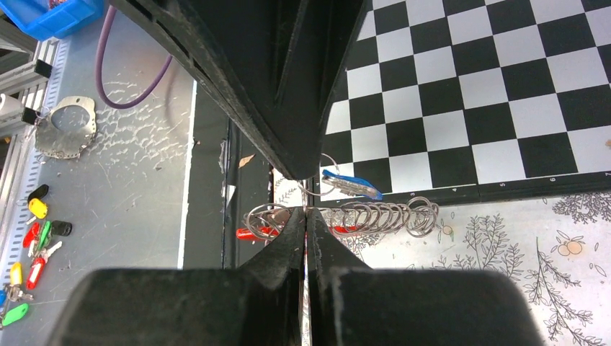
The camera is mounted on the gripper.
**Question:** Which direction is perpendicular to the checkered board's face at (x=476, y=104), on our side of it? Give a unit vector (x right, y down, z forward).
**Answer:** (-0.37, -0.26, -0.89)

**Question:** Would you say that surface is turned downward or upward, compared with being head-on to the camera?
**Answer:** Up

